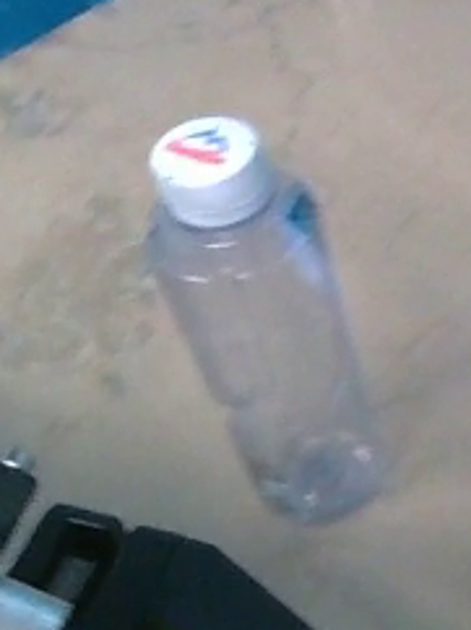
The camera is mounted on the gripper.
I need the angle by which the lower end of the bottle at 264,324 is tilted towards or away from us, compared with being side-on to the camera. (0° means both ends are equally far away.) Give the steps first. Ends: lower 334,519; upper 192,121
Axis, upper to lower (right, down, forward): x=0.26, y=0.71, z=0.65
Result: Away by 44 degrees.
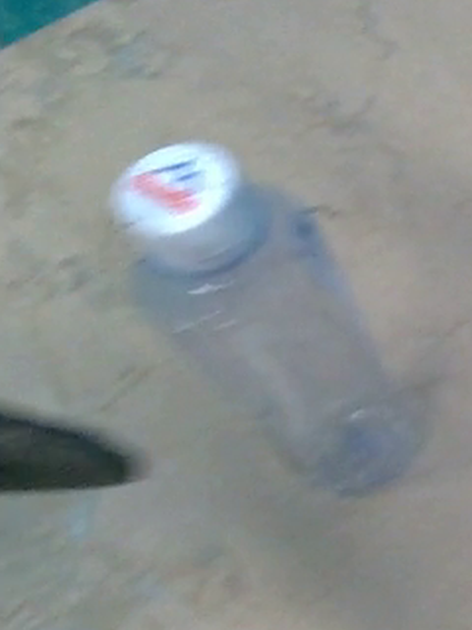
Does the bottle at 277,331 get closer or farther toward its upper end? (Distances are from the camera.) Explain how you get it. Ends: upper 151,153; lower 386,485
Axis, lower to upper (right, down, forward): x=-0.41, y=-0.59, z=-0.70
Result: Closer.
